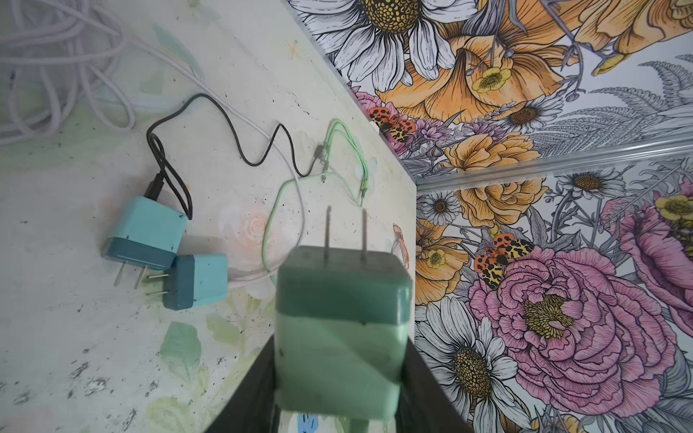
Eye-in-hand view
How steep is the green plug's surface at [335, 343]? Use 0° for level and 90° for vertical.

55°

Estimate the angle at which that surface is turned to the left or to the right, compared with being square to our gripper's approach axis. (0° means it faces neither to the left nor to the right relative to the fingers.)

1° right

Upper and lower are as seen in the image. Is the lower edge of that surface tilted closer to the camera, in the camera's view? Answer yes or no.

no

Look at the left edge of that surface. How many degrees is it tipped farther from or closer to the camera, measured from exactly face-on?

1° closer

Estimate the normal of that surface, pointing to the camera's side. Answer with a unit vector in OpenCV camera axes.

x=0.06, y=0.14, z=-0.99

